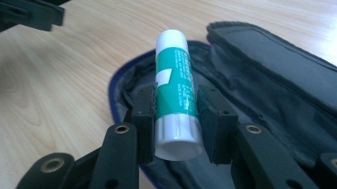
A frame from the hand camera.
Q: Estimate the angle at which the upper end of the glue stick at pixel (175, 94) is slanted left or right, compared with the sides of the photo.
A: left by 5 degrees
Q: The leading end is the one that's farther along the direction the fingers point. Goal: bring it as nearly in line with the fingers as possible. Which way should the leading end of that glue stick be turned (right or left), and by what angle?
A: turn it right by 1 degree
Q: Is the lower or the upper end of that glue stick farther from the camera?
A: upper
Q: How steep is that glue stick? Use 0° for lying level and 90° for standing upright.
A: 1 degree
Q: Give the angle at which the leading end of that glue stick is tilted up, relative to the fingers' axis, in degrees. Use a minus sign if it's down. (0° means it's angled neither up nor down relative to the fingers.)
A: 33
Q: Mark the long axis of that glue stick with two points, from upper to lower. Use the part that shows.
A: (170, 29) and (181, 160)
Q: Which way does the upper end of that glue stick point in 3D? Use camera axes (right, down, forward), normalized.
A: x=-0.04, y=-0.79, z=0.61
